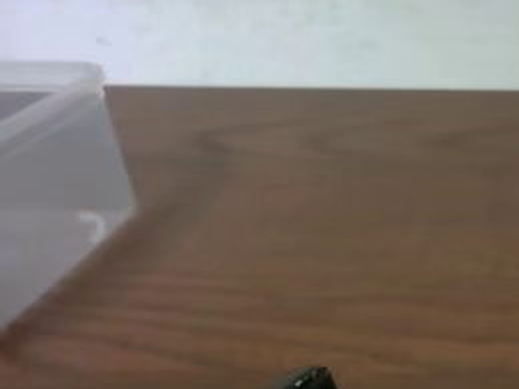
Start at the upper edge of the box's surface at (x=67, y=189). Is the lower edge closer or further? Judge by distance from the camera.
Further.
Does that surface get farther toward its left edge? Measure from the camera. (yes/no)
No.
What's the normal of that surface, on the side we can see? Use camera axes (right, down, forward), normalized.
(0.89, 0.17, -0.43)
